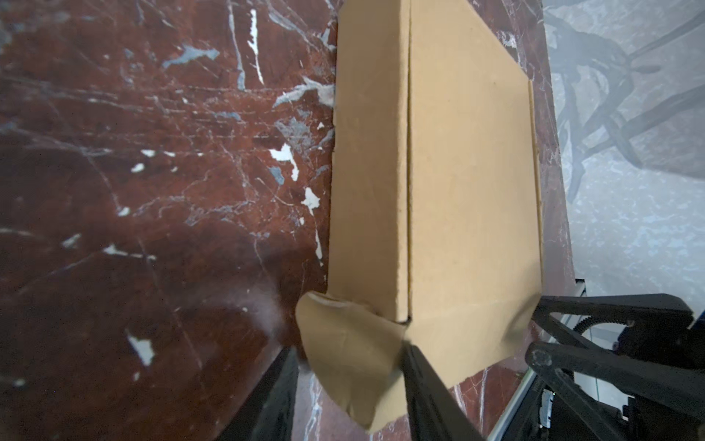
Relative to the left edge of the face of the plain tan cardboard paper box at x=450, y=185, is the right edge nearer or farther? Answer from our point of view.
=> farther
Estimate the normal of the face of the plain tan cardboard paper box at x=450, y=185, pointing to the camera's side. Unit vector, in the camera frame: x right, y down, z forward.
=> (0.62, -0.07, -0.78)
